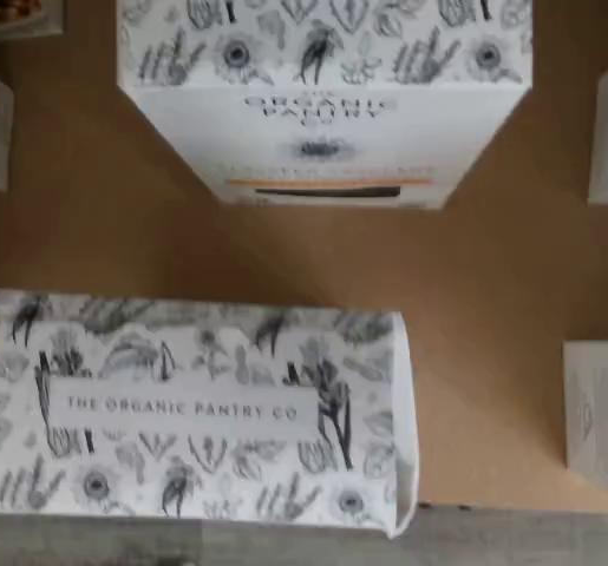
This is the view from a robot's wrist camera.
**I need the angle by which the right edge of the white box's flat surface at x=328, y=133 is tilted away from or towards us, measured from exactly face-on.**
Towards us by 3 deg

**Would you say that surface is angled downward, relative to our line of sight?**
Yes

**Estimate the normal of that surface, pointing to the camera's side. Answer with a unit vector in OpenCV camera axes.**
x=-0.03, y=0.99, z=-0.10

